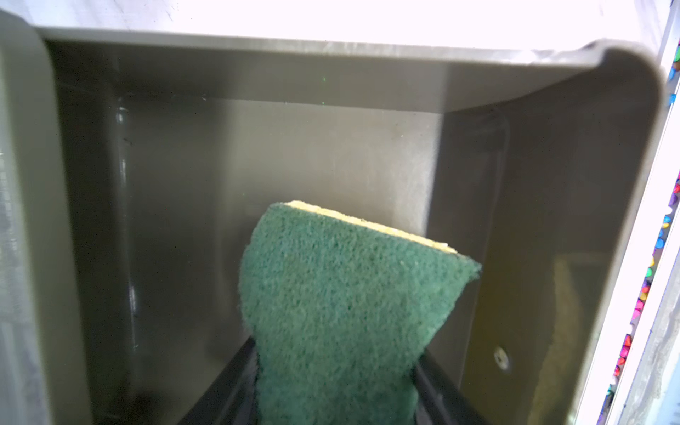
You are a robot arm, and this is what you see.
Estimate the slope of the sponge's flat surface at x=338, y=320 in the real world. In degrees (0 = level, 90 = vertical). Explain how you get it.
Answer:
Normal (right, down, forward): x=-0.09, y=0.08, z=-0.99
Up: x=-0.07, y=0.20, z=-0.98
Result: 7°
